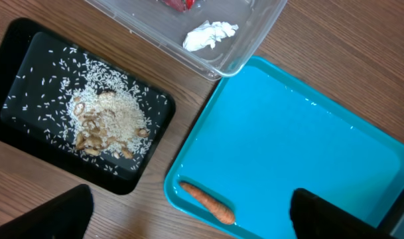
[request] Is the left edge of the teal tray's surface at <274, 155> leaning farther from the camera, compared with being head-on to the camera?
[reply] no
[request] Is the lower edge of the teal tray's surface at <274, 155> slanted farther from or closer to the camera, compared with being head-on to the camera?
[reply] farther
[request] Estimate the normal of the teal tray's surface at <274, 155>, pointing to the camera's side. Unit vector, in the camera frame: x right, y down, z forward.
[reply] (0.11, 0.14, -0.98)
